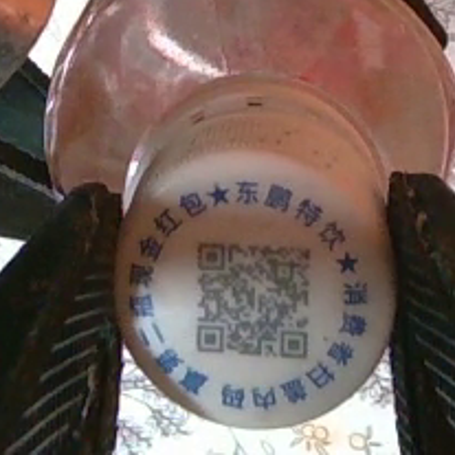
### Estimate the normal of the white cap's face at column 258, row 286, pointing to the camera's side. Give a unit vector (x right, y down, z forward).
(-0.06, 0.36, -0.93)

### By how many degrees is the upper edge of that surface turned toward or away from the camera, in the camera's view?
Toward by 25 degrees.

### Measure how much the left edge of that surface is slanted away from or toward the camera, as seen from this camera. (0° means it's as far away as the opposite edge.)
Away by 2 degrees.

